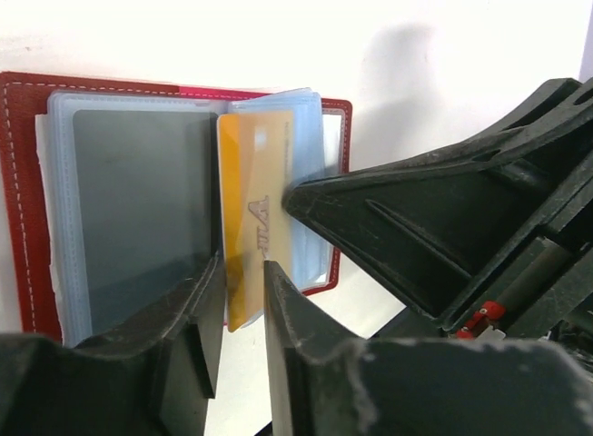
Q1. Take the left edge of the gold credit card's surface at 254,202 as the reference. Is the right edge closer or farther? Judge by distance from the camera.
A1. Farther

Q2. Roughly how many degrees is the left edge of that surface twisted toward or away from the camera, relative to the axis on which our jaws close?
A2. 46° toward the camera

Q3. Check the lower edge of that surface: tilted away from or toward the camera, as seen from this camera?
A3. Away from the camera

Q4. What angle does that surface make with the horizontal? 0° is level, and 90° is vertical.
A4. 5°

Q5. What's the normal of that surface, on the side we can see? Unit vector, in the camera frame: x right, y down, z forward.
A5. x=0.77, y=0.17, z=-0.61

